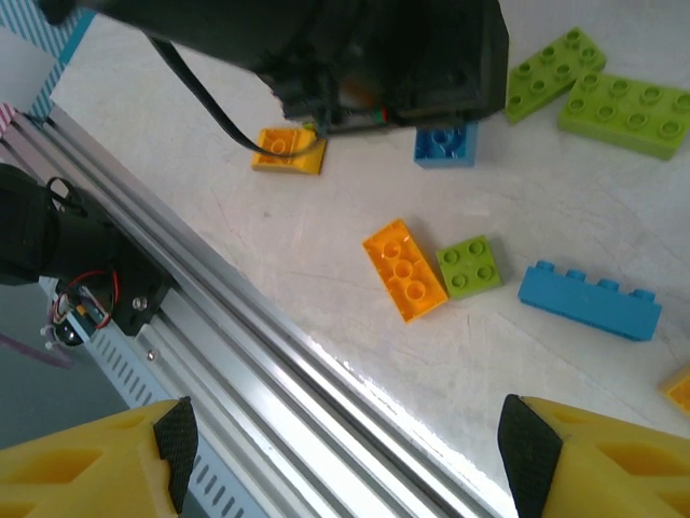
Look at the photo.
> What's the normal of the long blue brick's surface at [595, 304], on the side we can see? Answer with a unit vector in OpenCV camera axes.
(-0.40, -0.21, -0.89)
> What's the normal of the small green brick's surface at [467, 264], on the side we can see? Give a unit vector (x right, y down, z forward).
(-0.39, -0.21, -0.90)
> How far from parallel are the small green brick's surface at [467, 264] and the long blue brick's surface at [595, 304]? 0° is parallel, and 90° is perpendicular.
1 deg
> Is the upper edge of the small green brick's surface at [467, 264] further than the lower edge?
Yep
